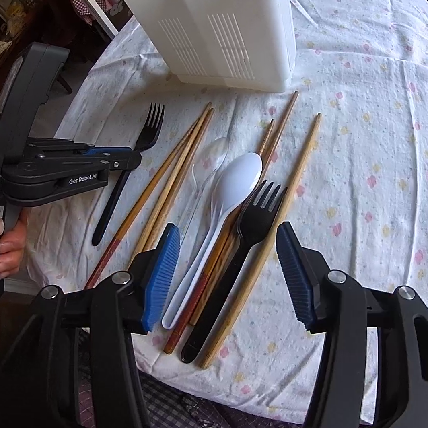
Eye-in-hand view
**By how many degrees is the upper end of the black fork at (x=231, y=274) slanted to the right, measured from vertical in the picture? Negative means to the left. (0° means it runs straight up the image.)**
26

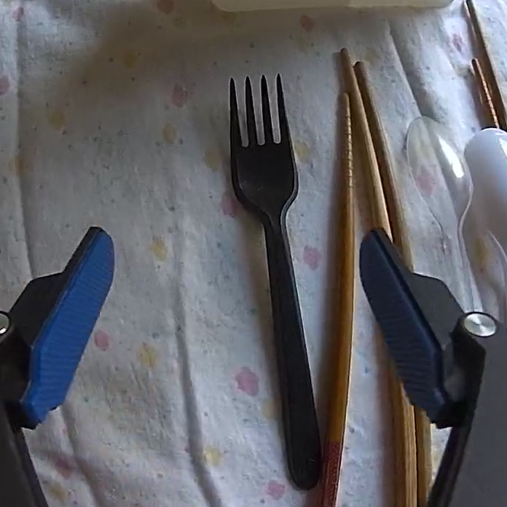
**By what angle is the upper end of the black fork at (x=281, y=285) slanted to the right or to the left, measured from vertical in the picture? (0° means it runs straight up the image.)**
to the left by 8 deg

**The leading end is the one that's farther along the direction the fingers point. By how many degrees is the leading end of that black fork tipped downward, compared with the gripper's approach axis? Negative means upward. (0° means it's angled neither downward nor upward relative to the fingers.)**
-54

